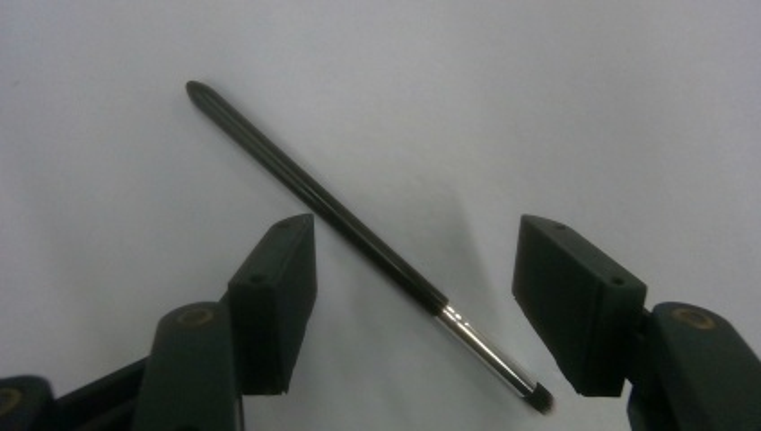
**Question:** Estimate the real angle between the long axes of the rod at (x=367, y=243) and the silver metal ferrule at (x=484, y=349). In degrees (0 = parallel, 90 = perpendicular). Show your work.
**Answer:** Ends: left (x=188, y=82); right (x=551, y=408)
Axis, right to left (right, down, forward): [-0.73, -0.67, -0.14]
Other ends: right (x=531, y=393); left (x=442, y=310)
Other axis, left to right: [0.73, 0.68, 0.06]
Result: 4 degrees.

